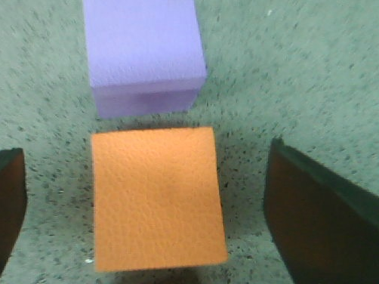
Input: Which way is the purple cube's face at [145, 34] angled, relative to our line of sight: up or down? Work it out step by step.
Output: Normal (right, down, forward): [0.15, -0.17, -0.97]
Result: up
